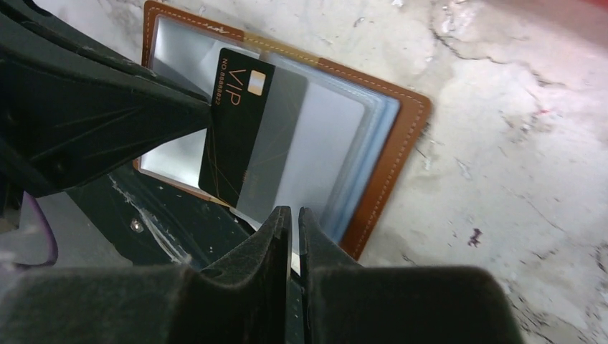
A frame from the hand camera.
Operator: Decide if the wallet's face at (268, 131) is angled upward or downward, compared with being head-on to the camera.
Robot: down
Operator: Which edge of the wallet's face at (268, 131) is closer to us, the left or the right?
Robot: right
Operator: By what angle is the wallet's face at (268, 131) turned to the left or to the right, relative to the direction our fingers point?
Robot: 27 degrees left
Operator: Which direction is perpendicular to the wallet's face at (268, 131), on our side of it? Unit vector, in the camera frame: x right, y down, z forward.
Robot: [-0.40, 0.26, -0.88]
